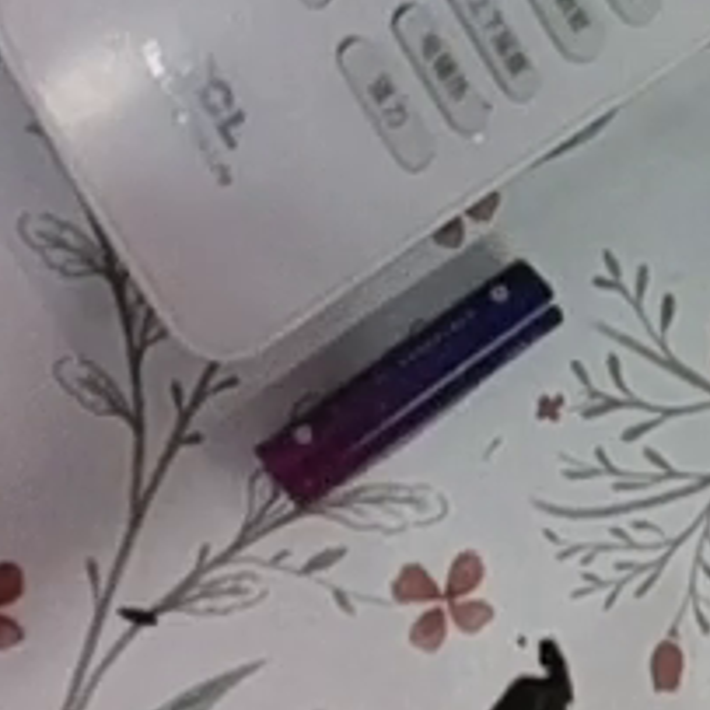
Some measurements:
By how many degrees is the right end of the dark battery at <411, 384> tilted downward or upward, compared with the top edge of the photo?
up by 37 degrees
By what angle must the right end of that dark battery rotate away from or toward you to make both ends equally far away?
turn it toward me by 10 degrees
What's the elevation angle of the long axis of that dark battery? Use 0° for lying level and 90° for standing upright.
3 degrees
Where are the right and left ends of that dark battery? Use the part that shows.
<545, 281> and <276, 487>
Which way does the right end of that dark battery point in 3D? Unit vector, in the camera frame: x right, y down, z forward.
[0.79, -0.59, 0.15]
